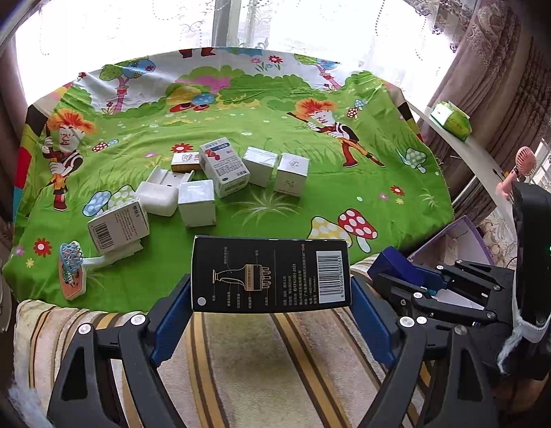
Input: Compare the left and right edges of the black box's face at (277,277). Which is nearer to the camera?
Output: left
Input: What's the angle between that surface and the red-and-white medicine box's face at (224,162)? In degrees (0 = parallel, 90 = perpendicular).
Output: 9°
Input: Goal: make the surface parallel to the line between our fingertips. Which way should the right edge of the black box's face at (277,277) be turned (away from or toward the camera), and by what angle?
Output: turn it 8° toward the camera
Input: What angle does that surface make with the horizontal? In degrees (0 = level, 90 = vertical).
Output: 15°
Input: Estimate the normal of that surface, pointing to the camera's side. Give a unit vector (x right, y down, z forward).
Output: x=0.18, y=-0.39, z=-0.90
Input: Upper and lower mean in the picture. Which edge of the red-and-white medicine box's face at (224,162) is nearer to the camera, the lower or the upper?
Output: lower
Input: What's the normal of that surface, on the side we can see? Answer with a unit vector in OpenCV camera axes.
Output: x=0.32, y=-0.35, z=-0.88
